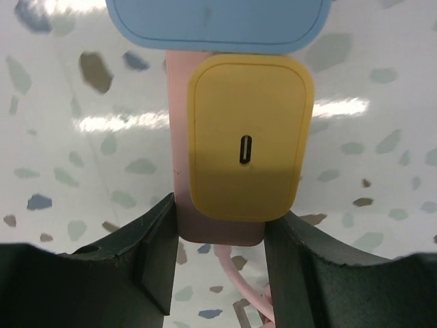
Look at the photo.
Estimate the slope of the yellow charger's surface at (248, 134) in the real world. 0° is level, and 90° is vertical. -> 3°
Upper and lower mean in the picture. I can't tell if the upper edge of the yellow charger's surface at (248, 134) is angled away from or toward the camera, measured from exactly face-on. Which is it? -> toward
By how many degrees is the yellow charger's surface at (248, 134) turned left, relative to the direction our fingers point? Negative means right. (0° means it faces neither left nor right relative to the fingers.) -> 4
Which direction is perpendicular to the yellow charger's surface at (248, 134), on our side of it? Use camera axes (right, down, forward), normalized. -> (-0.09, 0.42, -0.91)
